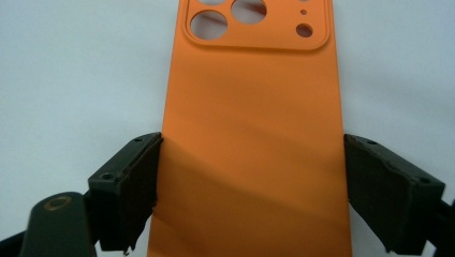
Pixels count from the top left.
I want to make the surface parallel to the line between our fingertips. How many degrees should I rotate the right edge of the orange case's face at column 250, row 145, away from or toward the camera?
Turn it 2° away from the camera
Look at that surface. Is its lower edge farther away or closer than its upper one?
Closer
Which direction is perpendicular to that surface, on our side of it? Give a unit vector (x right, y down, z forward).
(-0.02, -0.23, -0.97)
